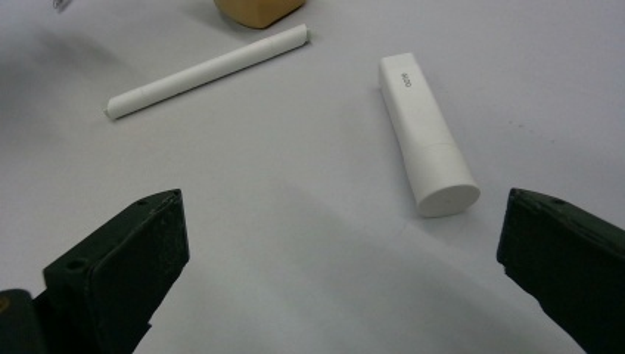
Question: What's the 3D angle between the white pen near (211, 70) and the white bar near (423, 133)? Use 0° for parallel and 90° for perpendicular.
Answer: 75°

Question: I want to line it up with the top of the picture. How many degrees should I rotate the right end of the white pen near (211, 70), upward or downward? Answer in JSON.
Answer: {"turn": "down", "degrees": 21}

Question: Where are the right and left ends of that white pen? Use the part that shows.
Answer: (308, 33) and (104, 111)

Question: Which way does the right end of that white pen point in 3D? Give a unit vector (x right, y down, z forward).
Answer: [0.92, -0.38, 0.08]

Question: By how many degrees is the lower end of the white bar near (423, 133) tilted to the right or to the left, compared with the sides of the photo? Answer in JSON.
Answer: {"direction": "right", "degrees": 23}

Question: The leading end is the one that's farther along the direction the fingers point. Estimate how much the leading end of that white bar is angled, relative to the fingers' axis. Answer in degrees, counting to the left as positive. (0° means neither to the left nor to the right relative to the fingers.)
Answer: 8

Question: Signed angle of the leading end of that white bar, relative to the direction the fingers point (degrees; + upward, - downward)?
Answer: 36

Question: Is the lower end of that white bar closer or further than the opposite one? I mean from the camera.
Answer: closer

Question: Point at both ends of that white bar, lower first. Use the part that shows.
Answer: (457, 212) and (389, 55)

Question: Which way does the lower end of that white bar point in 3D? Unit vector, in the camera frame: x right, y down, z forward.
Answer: [0.11, 0.80, -0.59]

